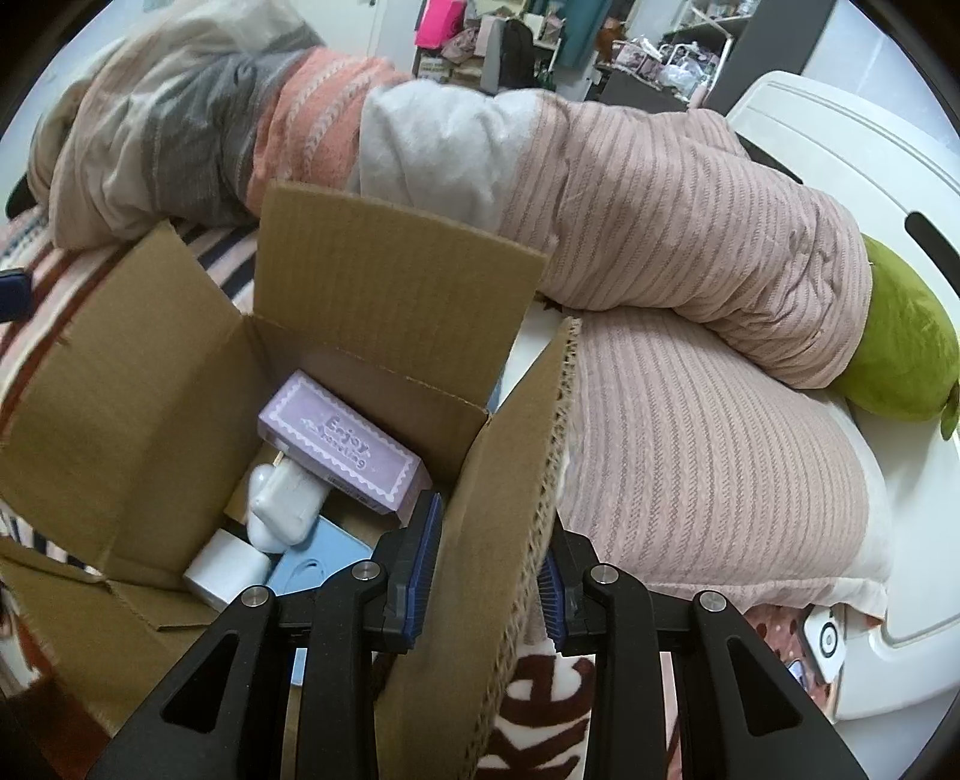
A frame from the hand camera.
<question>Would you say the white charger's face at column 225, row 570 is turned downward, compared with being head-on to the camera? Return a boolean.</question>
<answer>False</answer>
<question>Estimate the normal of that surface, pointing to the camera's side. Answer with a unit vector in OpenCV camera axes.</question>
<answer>[0.19, -0.74, -0.64]</answer>
